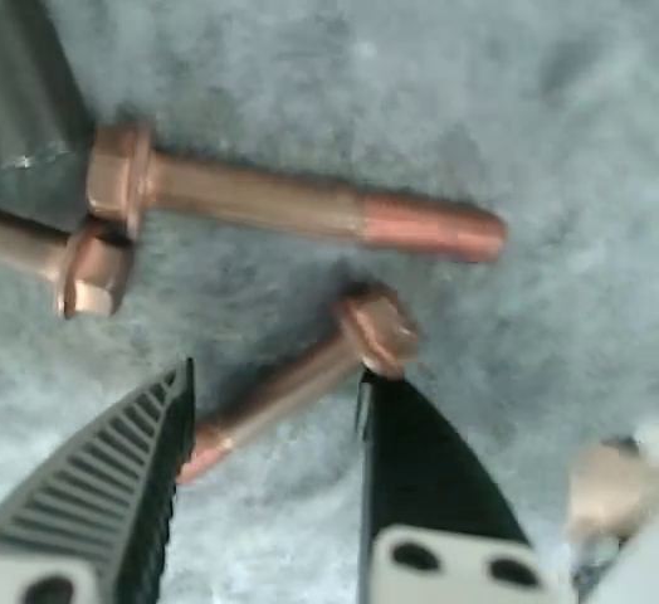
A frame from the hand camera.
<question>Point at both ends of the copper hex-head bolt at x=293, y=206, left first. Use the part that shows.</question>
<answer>x=88, y=171 and x=504, y=241</answer>
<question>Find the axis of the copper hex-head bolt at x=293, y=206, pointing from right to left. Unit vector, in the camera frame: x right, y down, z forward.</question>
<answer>[-0.96, -0.14, -0.25]</answer>
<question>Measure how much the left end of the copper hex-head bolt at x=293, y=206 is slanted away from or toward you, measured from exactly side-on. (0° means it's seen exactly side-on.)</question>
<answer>Toward by 11 deg</answer>
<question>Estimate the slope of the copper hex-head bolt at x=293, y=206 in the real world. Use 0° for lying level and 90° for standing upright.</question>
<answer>5 deg</answer>
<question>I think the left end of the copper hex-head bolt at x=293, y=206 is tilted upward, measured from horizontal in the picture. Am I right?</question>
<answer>Yes</answer>
